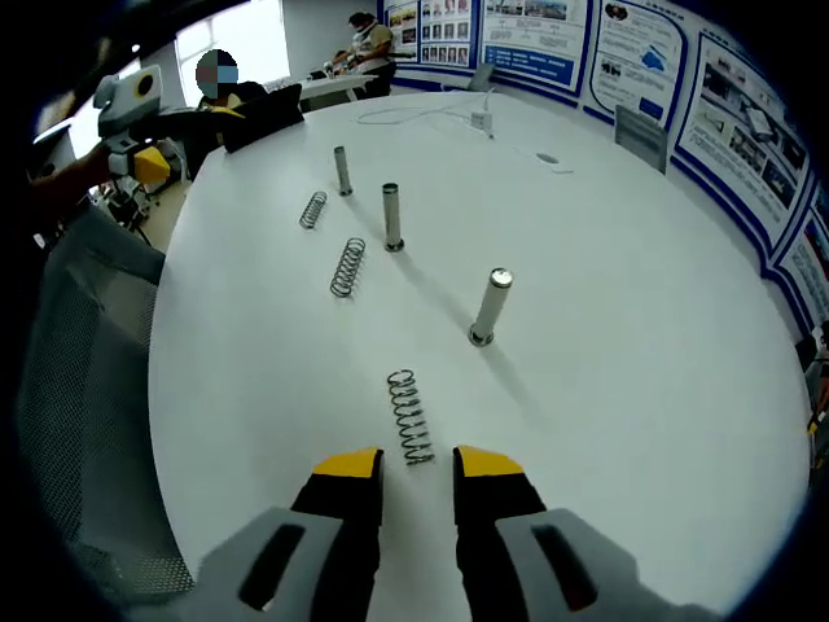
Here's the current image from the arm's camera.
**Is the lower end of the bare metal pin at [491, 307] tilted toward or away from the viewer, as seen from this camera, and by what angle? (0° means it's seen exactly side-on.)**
Away by 52°.

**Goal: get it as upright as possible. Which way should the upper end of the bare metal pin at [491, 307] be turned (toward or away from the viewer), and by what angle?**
0°.

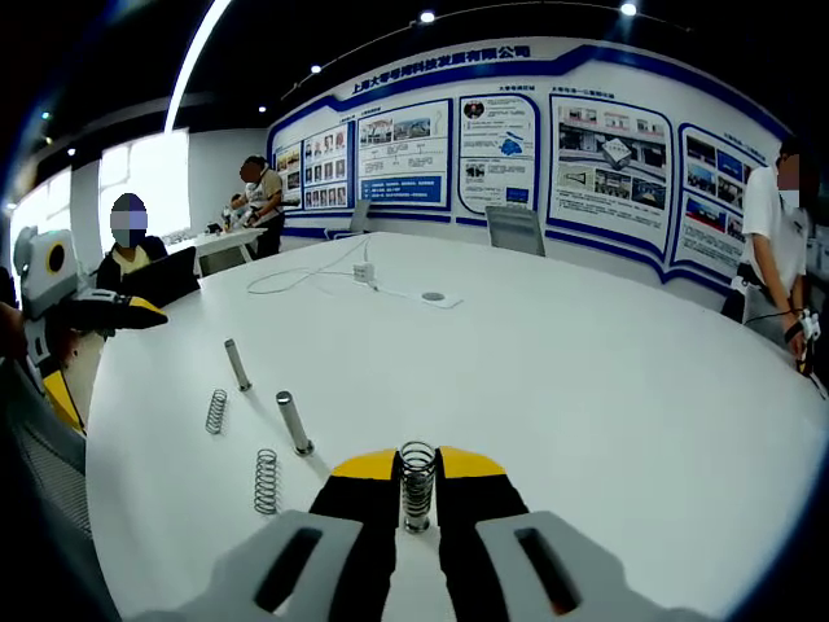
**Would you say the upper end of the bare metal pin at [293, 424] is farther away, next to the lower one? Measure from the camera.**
No.

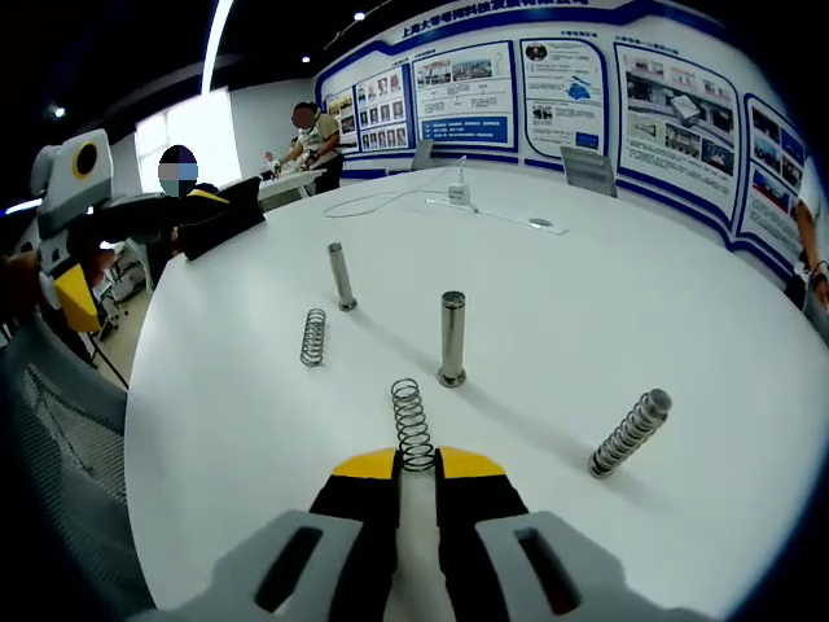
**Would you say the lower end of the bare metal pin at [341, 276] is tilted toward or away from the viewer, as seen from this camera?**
Away.

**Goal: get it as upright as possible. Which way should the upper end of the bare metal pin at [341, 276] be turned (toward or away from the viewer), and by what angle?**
Turn it away from the viewer by 1°.

